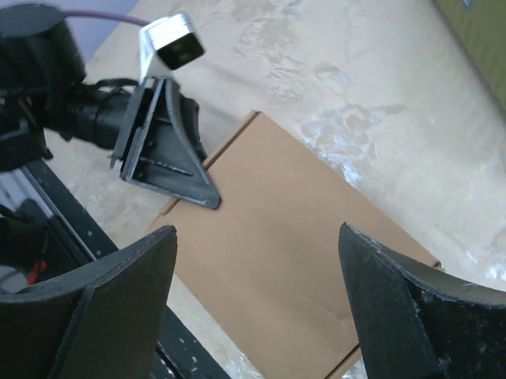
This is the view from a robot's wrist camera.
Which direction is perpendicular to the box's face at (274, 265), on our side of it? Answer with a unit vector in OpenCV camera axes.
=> [-0.23, -0.20, -0.95]
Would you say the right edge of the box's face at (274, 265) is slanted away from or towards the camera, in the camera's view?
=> towards the camera
